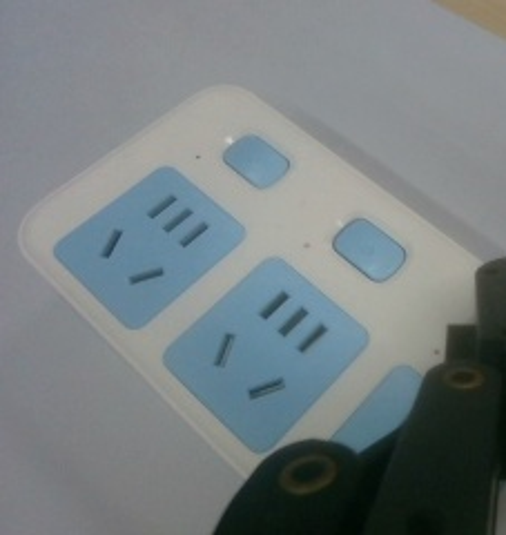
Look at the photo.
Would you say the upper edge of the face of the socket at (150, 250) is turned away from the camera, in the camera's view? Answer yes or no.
Yes.

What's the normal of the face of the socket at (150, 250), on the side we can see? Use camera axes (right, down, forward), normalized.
x=-0.34, y=-0.42, z=-0.84

